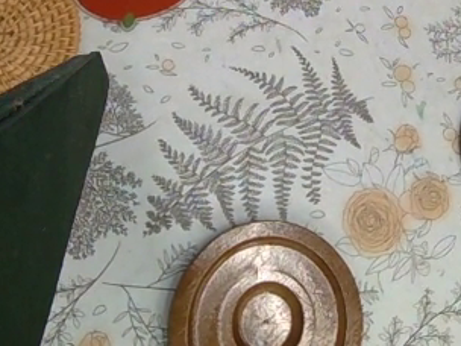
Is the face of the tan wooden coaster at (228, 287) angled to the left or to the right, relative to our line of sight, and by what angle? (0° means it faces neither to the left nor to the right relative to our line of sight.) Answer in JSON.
{"direction": "right", "degrees": 15}
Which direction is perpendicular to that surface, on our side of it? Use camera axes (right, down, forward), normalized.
(0.25, 0.02, -0.97)
